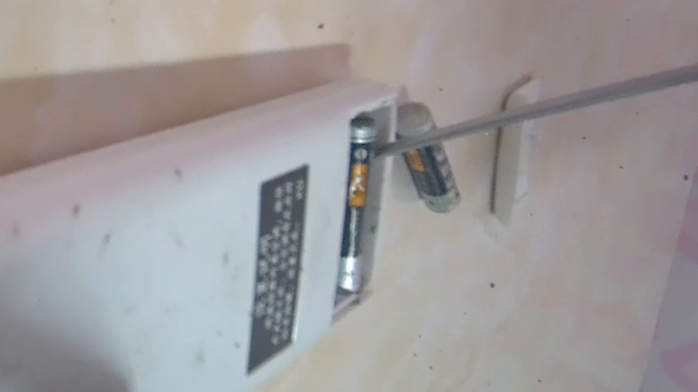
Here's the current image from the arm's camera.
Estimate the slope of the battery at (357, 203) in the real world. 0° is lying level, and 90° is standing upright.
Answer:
0°
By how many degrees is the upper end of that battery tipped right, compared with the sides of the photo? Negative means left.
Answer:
5
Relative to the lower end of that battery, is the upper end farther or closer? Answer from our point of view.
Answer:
closer
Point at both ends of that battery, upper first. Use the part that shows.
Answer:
(364, 114) and (349, 294)
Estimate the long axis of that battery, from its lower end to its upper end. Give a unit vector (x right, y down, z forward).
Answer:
(0.10, -0.93, -0.36)
